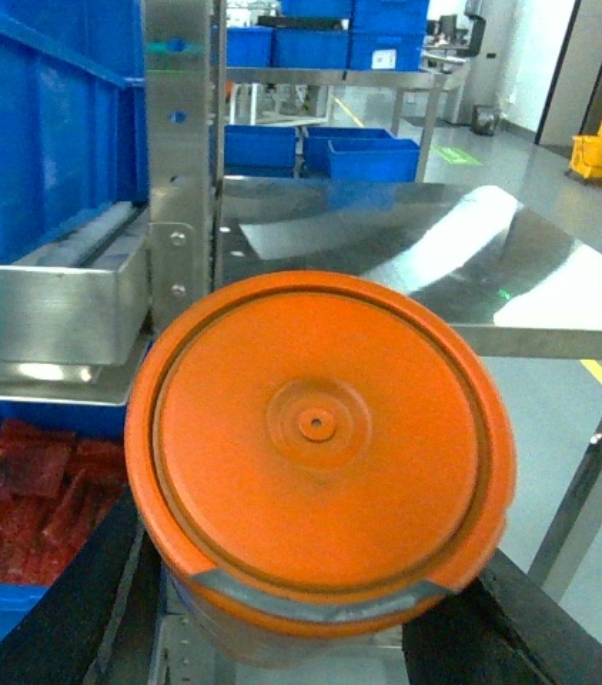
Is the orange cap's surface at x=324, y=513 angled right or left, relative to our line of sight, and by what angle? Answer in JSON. {"direction": "right", "degrees": 10}
